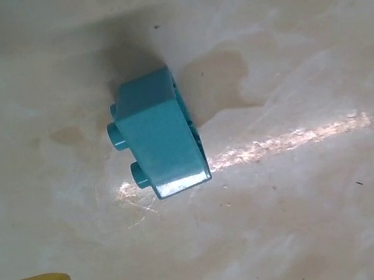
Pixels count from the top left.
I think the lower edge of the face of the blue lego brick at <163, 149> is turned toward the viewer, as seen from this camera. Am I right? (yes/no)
no
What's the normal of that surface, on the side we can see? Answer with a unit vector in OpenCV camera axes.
[0.11, 0.44, -0.89]
